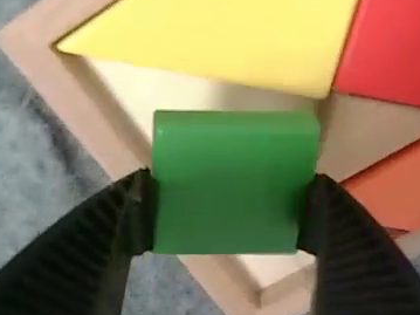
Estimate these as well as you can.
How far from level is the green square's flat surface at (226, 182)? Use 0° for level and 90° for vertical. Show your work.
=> Normal (right, down, forward): [0.07, 0.48, -0.87]
Up: [0.10, 0.47, -0.88]
Result: 1 degree
